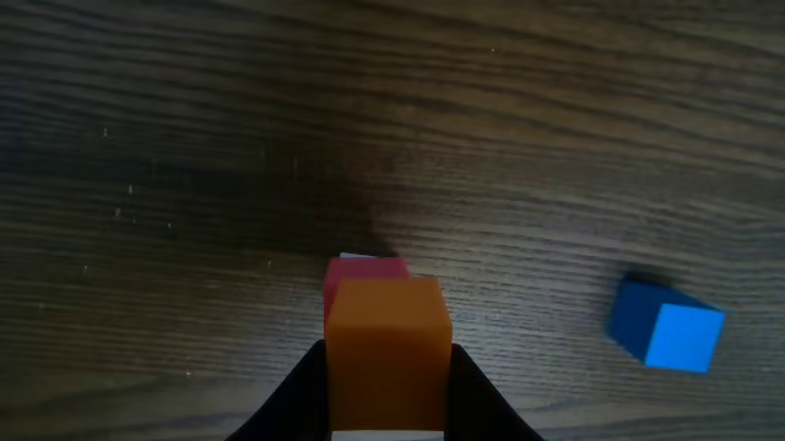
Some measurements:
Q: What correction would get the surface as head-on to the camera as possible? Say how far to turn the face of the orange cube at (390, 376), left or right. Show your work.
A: Normal (right, down, forward): x=0.03, y=0.07, z=-1.00
Result: turn it left by 1°
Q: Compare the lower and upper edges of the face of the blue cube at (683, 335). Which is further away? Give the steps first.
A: Normal (right, down, forward): x=0.03, y=0.15, z=-0.99
Result: the lower edge
